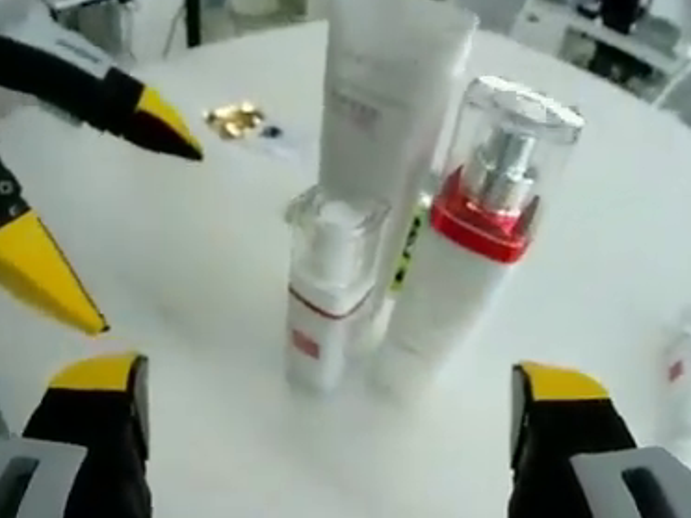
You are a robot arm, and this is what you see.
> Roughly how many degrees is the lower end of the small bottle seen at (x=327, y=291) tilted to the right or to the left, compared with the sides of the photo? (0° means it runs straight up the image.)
Left by 9°.
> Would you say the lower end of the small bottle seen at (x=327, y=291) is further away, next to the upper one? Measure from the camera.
Yes.
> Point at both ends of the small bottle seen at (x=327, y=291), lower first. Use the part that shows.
(x=312, y=390) and (x=342, y=192)
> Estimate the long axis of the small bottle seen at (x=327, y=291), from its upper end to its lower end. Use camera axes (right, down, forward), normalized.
(-0.13, 0.77, 0.63)
